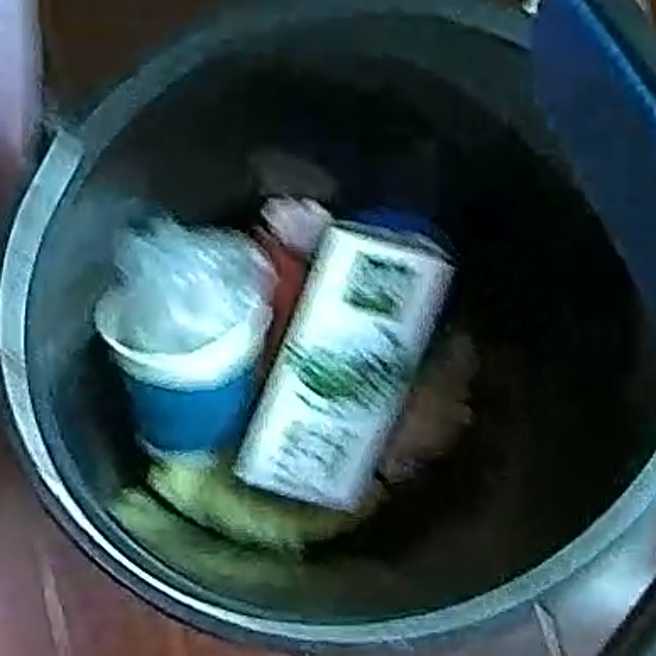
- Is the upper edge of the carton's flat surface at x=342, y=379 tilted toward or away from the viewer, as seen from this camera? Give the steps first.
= Normal (right, down, forward): [-0.03, 0.19, -0.98]
Result: Toward.
